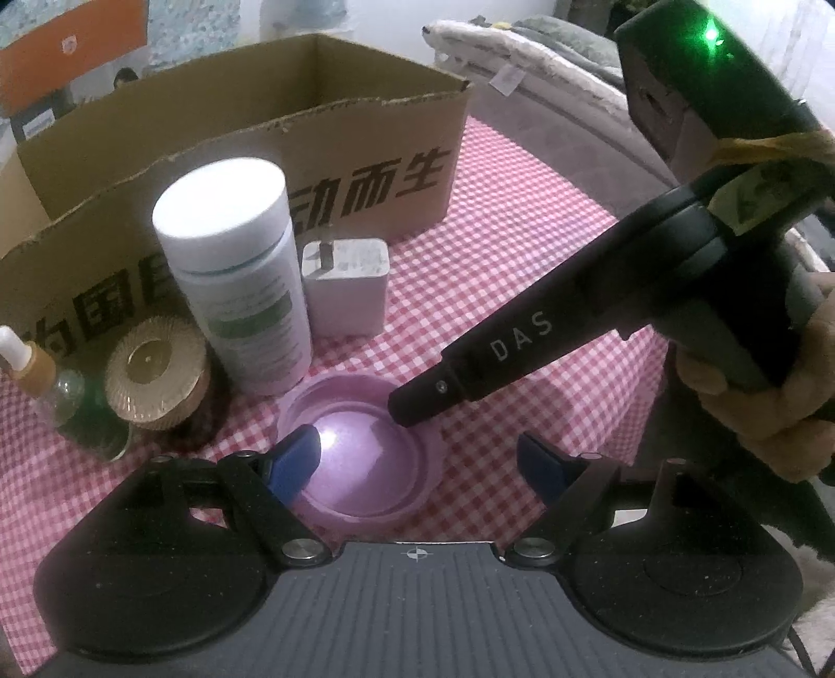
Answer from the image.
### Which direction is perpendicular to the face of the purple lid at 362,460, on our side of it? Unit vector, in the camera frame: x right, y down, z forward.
x=0.10, y=-0.55, z=-0.83

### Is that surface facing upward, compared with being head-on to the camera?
yep

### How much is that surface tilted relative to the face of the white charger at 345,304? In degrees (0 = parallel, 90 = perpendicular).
87 degrees

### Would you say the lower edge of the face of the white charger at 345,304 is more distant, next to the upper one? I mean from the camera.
yep

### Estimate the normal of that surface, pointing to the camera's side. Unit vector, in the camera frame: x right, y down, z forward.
x=0.17, y=0.80, z=-0.57

